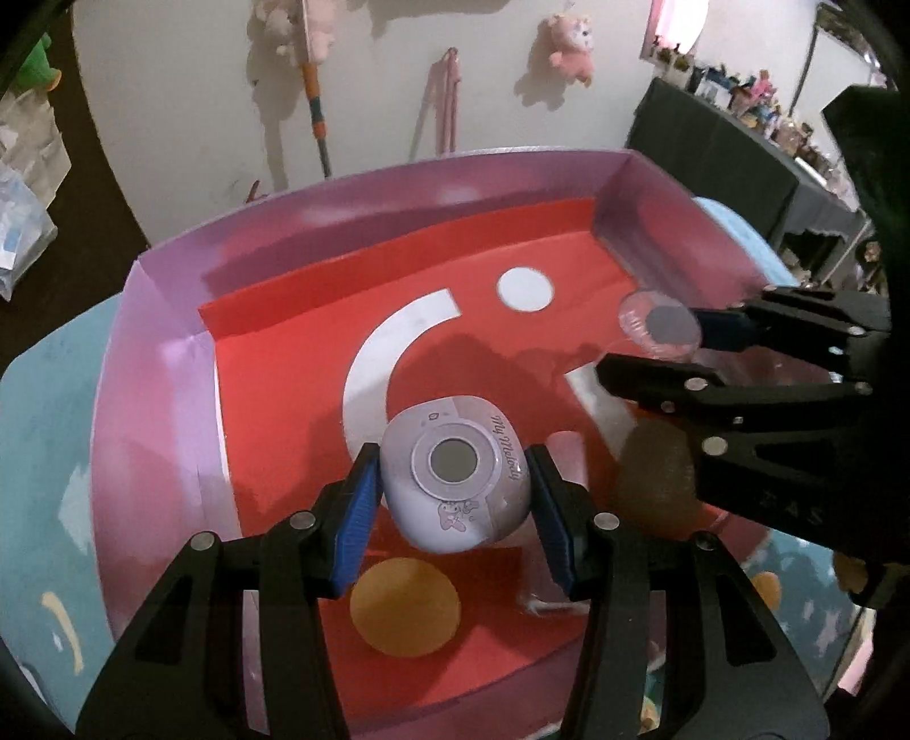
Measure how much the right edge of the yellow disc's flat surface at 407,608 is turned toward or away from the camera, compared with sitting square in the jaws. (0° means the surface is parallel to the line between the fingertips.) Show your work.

Normal (right, down, forward): (0.09, -0.59, -0.80)
Line between the fingertips: (1.00, 0.01, 0.02)
Result: 4° away

